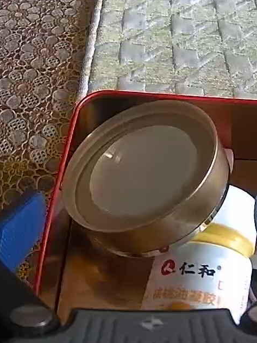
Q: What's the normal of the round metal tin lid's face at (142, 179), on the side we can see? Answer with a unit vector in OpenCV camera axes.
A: [-0.37, -0.65, -0.67]
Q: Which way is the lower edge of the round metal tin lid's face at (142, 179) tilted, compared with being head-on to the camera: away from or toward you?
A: toward
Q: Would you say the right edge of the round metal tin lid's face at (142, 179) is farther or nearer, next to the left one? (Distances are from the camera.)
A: nearer
